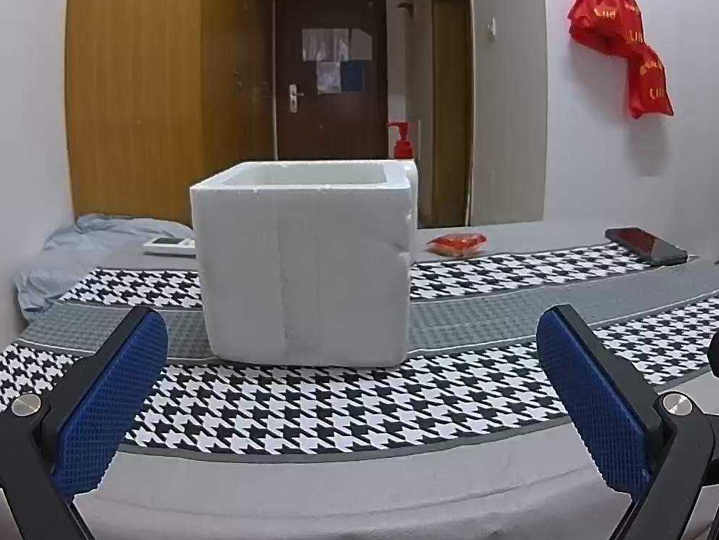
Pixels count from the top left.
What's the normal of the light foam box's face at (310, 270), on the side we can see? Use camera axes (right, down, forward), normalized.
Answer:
[-0.01, 0.36, -0.93]
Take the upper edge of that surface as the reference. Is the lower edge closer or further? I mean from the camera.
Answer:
Further
